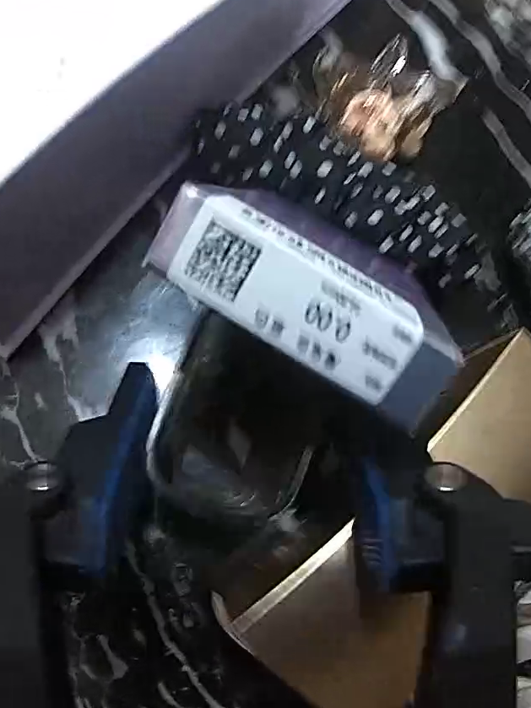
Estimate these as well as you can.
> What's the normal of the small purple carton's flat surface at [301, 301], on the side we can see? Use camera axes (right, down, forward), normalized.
[-0.14, 0.28, -0.95]
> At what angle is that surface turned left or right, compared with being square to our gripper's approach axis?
left by 12°
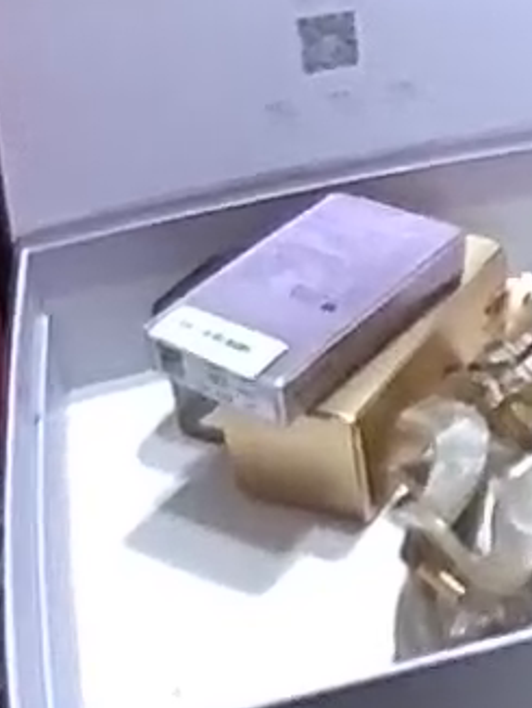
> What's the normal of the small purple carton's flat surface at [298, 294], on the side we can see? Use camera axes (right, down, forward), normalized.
[-0.09, -0.80, -0.59]
